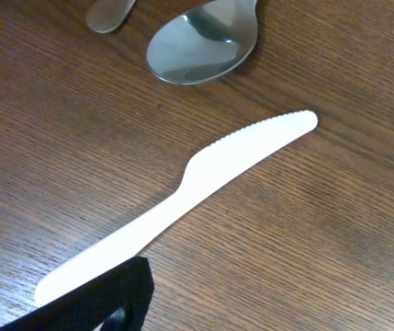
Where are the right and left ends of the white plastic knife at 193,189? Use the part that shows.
308,103 and 37,305
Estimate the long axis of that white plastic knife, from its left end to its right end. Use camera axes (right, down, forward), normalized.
x=0.77, y=-0.60, z=-0.23
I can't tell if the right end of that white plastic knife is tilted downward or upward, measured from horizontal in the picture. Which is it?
upward
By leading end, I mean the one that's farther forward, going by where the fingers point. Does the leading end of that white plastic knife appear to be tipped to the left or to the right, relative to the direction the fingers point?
to the right
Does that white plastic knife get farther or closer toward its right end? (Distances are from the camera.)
closer
